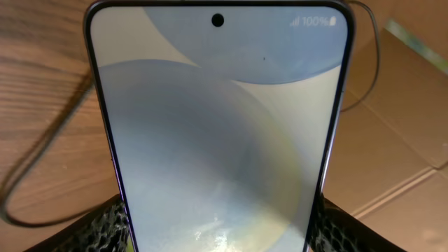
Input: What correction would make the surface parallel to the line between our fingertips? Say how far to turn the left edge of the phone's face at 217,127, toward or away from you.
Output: turn it toward me by 1 degree
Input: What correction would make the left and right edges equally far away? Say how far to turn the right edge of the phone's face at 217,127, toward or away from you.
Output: turn it away from me by 3 degrees
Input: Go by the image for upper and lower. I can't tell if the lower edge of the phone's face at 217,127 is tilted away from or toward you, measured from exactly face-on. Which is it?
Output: away from me
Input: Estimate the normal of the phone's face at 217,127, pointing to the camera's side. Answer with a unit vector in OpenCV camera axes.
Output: [-0.02, 0.39, -0.92]
